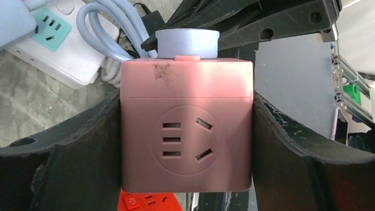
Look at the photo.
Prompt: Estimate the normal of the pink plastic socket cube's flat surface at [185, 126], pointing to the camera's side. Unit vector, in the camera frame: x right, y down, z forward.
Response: [0.01, 0.18, -0.98]

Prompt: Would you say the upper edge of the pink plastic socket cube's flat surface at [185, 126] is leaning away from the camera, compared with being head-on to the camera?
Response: No

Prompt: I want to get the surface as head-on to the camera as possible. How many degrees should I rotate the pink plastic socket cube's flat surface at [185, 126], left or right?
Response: 0°

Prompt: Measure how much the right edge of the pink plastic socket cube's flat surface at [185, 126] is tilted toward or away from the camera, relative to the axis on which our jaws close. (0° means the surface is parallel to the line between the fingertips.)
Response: Away from the camera by 4°

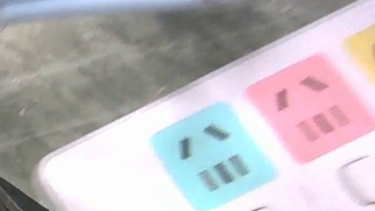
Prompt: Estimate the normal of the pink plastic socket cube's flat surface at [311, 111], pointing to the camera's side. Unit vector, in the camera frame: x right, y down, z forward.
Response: [0.34, -0.31, -0.89]

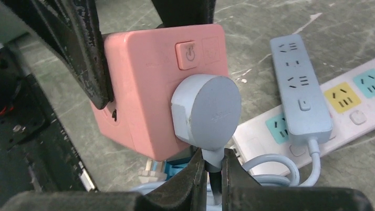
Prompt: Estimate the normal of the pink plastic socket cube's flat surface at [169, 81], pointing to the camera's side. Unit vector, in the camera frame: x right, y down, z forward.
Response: [0.58, 0.09, -0.81]

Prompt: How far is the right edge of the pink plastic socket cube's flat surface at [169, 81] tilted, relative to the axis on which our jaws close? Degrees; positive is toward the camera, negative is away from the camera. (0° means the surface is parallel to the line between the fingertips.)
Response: -46

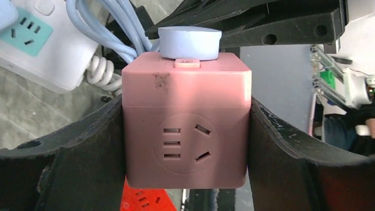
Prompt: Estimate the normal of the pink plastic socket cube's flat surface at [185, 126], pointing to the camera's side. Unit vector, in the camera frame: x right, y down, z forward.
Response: [0.00, 0.27, -0.96]

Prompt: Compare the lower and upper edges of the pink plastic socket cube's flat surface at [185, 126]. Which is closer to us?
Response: The upper edge

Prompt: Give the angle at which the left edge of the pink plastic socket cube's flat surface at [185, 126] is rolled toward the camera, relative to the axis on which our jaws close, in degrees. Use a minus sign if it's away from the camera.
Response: 3

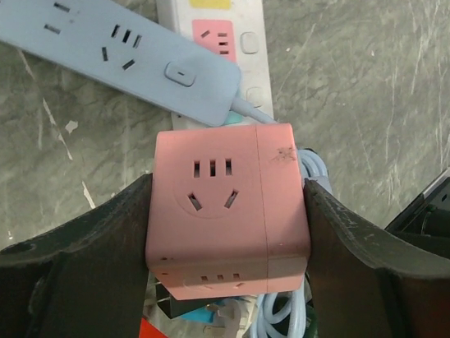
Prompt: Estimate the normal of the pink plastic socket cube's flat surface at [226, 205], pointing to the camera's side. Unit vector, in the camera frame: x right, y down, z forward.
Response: [-0.06, -0.39, -0.92]

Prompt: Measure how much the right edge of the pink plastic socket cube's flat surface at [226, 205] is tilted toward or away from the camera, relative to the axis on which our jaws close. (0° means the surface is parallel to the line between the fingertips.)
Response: 0°

